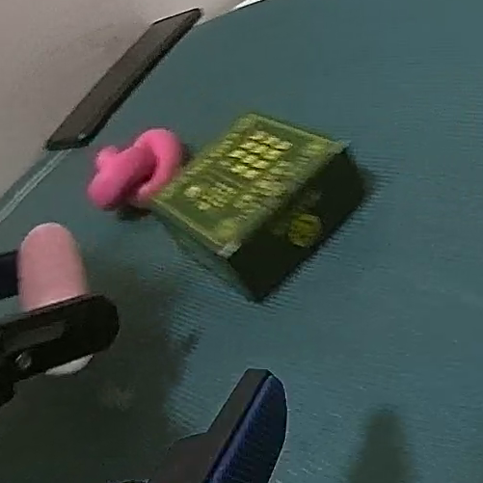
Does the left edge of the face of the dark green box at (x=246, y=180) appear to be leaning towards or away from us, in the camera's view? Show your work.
Normal (right, down, forward): (-0.47, -0.60, -0.65)
Result: away from us
